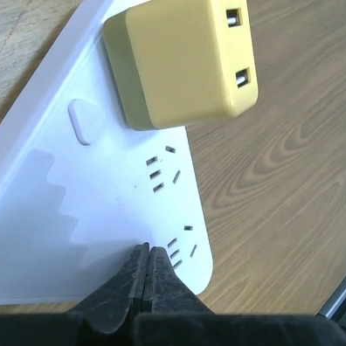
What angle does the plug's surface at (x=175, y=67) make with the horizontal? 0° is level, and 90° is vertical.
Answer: 68°
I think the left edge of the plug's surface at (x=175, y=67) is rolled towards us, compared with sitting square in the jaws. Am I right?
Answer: Nope
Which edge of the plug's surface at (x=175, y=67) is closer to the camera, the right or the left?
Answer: The right edge
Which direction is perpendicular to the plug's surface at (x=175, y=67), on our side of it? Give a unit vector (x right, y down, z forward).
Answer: x=-0.46, y=0.39, z=-0.80
